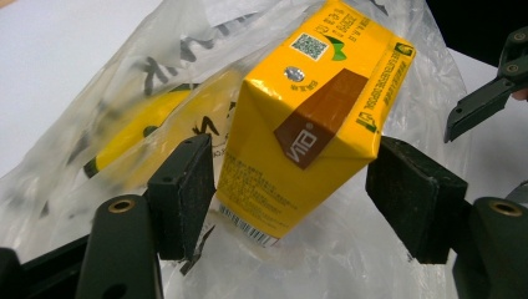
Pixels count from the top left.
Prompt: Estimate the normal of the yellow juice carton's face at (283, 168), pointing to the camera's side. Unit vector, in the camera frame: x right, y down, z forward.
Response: x=-0.47, y=0.65, z=-0.59

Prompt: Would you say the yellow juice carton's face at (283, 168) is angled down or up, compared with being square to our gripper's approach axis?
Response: down

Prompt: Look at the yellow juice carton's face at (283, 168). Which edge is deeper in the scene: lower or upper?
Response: lower

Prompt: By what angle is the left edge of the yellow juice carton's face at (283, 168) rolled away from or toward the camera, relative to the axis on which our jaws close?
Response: 28 degrees away

